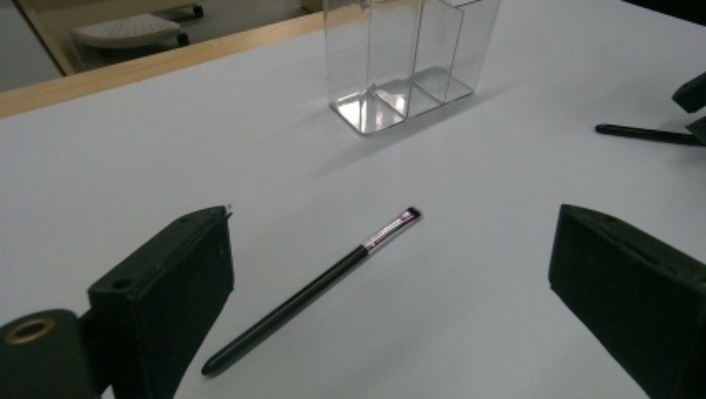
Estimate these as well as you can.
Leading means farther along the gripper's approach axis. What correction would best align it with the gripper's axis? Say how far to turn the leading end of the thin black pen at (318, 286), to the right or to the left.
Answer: turn it left by 51°
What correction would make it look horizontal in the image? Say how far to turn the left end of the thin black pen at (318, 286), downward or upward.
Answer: turn it up by 38°
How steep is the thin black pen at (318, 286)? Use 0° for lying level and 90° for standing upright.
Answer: 1°
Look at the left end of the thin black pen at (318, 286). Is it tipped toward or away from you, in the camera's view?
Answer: toward
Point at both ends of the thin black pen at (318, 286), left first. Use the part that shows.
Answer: (203, 375) and (417, 209)
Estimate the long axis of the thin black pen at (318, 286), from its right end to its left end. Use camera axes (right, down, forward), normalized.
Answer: [-0.73, 0.49, -0.46]
